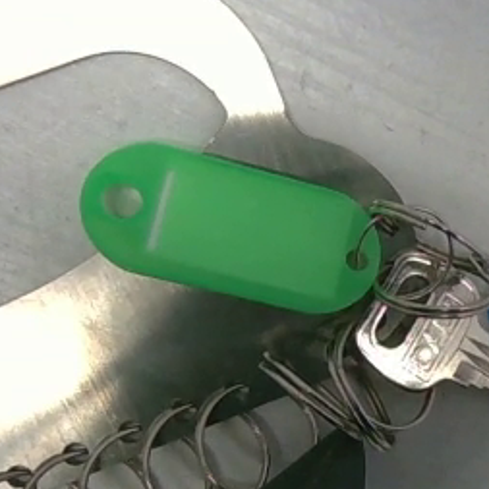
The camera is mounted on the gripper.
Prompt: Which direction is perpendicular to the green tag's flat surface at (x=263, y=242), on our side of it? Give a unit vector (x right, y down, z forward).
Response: x=0.00, y=-0.08, z=-1.00

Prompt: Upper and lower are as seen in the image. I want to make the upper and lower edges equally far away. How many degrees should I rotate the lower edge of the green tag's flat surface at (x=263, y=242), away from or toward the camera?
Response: Turn it 5° away from the camera

